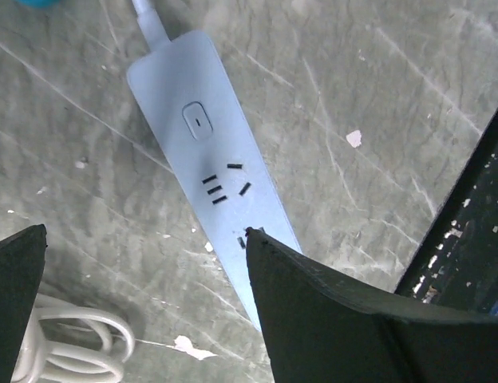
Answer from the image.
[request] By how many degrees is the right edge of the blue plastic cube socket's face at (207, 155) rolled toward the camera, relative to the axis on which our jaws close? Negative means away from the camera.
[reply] -1
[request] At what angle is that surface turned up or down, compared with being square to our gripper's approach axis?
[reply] 32° up
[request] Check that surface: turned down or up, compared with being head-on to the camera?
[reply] Down
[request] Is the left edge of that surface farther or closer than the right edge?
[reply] Closer
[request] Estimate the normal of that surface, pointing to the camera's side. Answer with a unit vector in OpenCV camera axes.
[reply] x=0.25, y=0.31, z=-0.92
